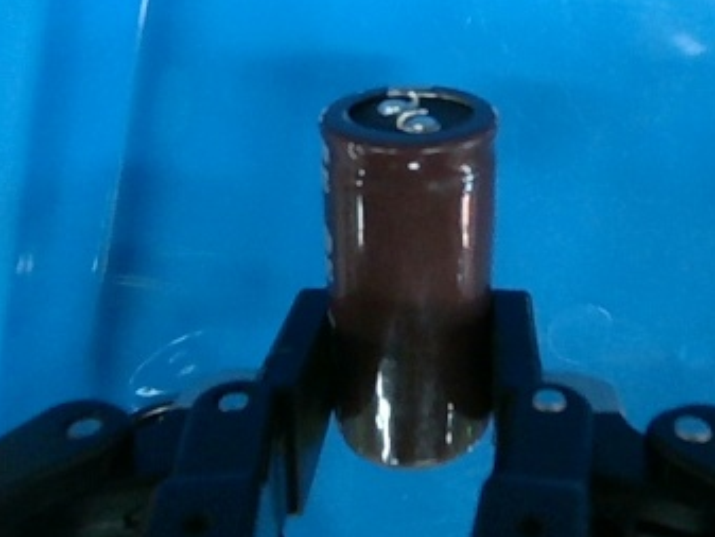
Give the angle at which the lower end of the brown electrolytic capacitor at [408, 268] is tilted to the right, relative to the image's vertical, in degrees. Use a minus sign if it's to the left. 1
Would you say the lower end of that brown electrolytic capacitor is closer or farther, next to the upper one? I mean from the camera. farther
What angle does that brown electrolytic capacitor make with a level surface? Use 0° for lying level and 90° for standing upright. 1°
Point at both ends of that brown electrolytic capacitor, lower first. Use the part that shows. [413, 466] and [404, 89]
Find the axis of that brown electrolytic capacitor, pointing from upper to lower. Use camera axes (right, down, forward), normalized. [0.05, 0.88, 0.48]
